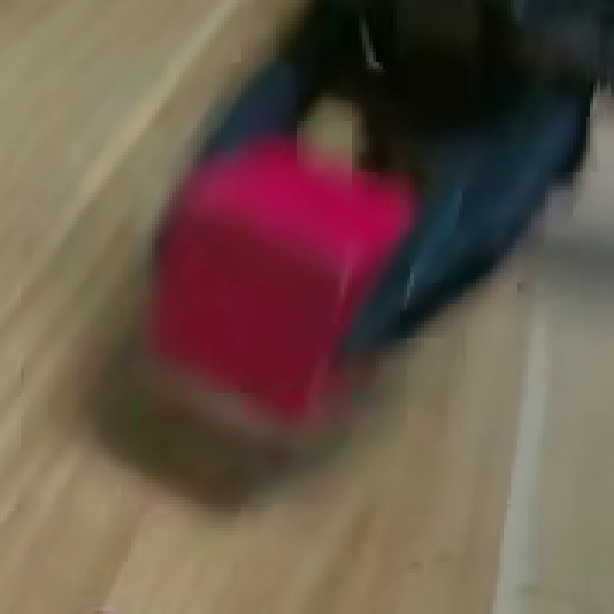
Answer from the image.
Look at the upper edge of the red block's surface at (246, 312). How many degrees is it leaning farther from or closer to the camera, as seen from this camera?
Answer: 16° closer
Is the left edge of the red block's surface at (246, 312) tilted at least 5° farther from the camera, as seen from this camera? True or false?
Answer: true
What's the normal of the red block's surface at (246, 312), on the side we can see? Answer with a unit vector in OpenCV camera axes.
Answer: [-0.41, 0.24, -0.88]
